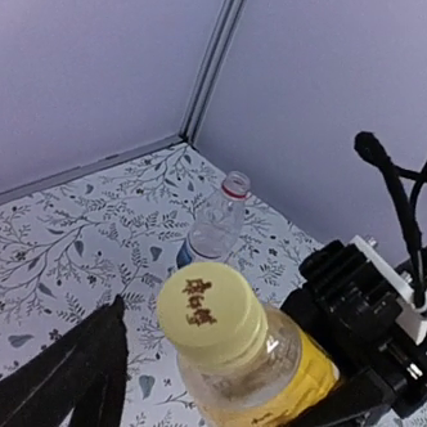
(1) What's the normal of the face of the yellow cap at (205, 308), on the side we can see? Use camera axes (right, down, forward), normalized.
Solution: [-0.29, -0.48, -0.83]
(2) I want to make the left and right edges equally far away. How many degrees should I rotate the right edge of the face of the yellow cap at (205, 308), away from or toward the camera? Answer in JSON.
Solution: {"turn": "away", "degrees": 19}
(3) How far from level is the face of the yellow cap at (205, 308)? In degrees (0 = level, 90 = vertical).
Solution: 39°
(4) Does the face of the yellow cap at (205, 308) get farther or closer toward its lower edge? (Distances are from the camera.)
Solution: closer
